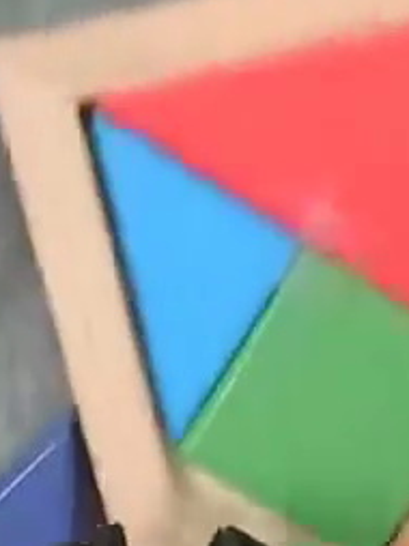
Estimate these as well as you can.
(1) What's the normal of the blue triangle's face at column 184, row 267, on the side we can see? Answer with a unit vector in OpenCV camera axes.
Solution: (0.11, 0.08, -0.99)
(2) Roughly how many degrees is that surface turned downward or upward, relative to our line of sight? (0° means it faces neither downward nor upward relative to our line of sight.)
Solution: Downward by 4 deg.
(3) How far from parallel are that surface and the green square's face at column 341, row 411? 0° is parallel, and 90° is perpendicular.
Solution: 1 deg.
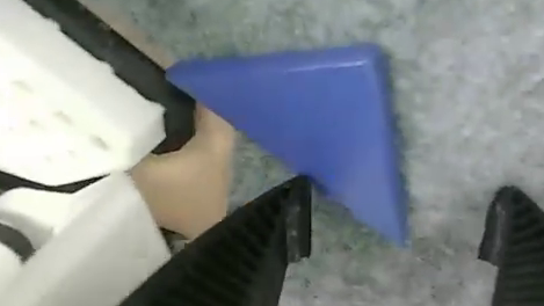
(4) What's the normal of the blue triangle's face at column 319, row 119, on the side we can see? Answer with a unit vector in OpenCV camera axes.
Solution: (-0.41, 0.57, -0.71)
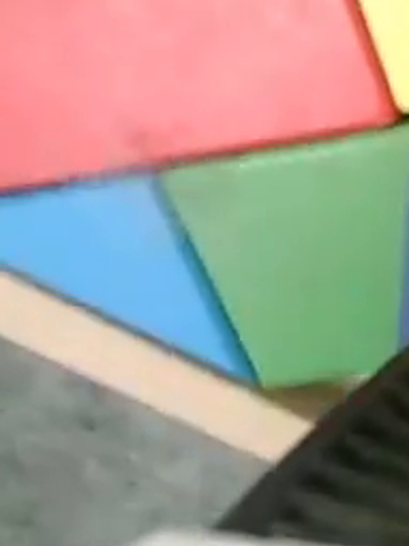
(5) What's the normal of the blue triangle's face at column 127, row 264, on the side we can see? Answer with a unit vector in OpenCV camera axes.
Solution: (-0.38, 0.56, -0.74)
